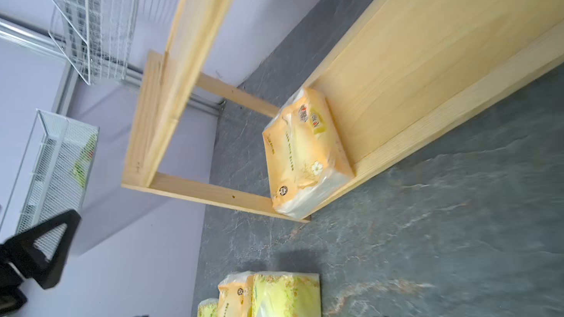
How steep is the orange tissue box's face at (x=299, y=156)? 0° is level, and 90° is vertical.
2 deg.

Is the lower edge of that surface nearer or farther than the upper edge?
Nearer.

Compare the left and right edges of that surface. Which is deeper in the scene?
The left edge.

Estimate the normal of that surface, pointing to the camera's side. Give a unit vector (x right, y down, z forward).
[-0.78, -0.28, -0.56]

